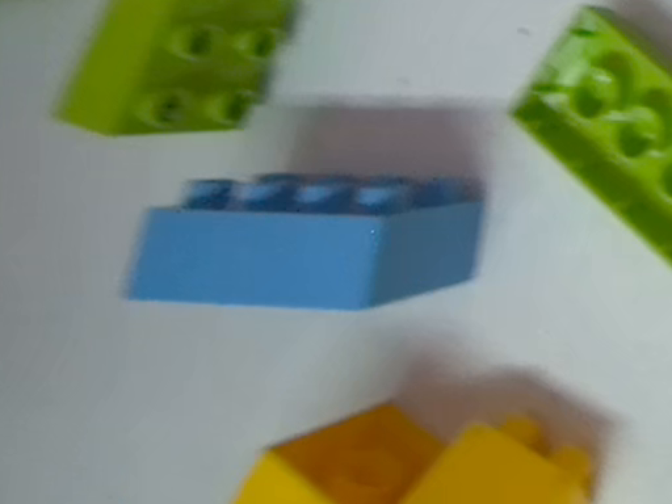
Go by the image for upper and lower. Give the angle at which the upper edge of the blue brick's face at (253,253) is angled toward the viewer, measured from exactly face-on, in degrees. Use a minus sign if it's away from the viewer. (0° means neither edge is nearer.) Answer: 7
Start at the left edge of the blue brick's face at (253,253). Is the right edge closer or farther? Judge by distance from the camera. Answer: closer
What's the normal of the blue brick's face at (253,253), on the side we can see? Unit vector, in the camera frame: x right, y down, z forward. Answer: (-0.72, 0.10, -0.68)
